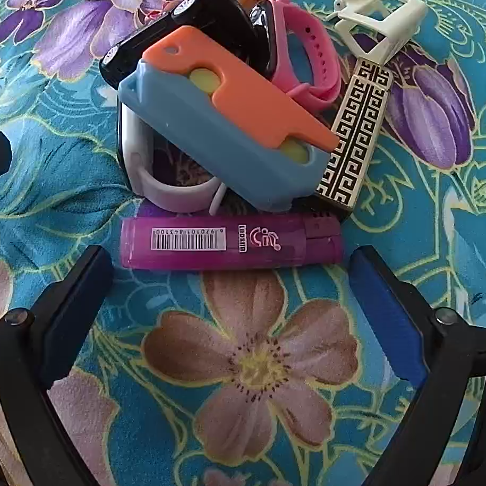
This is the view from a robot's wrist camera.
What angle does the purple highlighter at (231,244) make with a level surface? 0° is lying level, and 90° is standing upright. 2°
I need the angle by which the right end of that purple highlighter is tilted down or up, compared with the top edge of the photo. 1° up
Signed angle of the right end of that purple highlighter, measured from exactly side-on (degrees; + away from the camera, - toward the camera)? 0
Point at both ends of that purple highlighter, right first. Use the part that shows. (342,238) and (120,243)
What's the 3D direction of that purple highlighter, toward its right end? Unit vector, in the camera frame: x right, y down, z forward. x=1.00, y=-0.03, z=0.04
